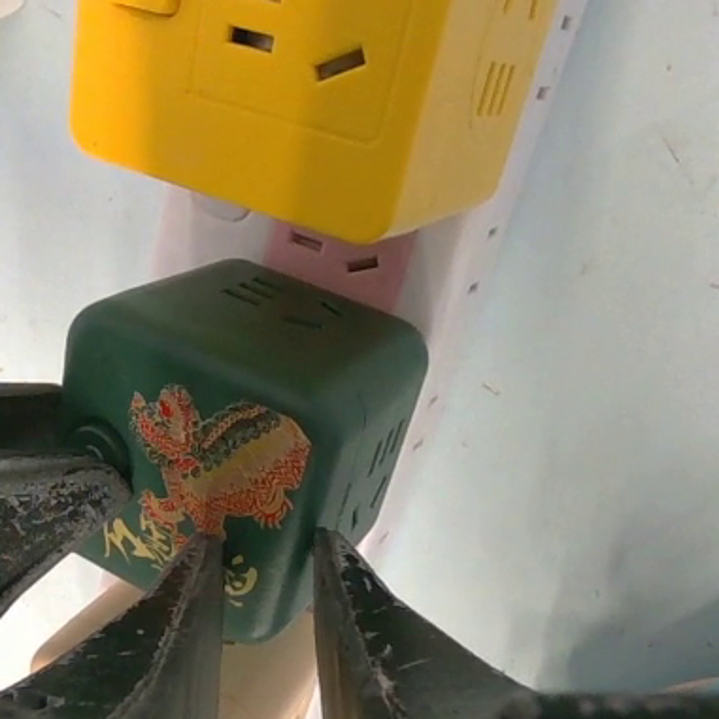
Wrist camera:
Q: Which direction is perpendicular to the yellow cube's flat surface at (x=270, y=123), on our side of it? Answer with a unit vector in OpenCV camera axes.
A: (-0.37, 0.24, -0.90)
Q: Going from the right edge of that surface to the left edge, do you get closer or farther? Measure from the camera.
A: farther
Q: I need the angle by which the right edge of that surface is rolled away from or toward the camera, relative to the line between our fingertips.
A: toward by 27°
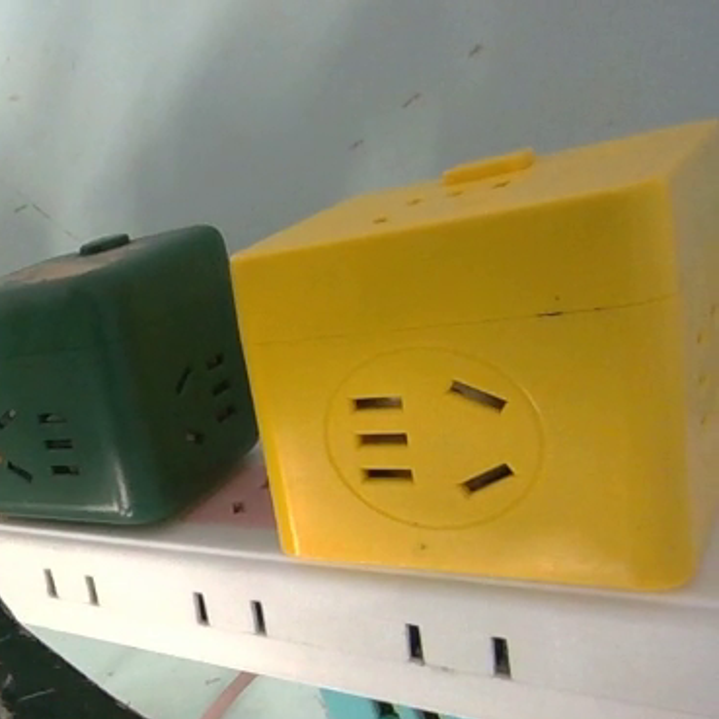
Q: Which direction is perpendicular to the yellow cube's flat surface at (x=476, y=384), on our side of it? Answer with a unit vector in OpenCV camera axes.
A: (-0.33, 0.26, -0.90)
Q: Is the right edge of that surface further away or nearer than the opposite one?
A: nearer
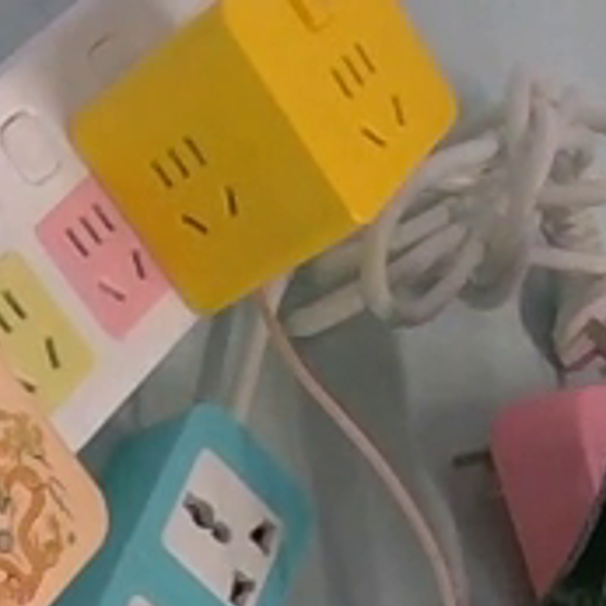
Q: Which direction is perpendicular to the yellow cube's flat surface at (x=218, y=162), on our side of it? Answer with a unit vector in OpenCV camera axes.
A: (-0.43, 0.49, -0.76)
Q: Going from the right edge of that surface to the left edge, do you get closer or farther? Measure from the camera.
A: farther
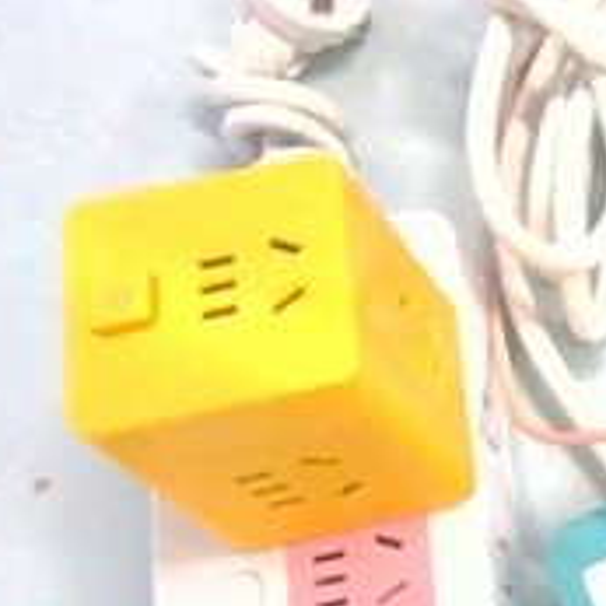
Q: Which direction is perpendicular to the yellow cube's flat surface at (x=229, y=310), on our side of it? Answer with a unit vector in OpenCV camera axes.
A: (-0.43, -0.51, -0.75)
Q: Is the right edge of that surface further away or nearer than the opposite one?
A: nearer
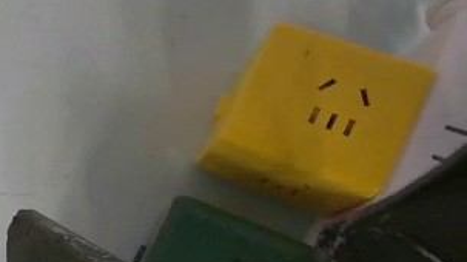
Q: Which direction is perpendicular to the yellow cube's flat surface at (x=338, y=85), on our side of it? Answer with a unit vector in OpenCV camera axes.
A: (0.24, -0.26, -0.94)
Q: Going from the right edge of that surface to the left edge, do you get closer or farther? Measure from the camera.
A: closer
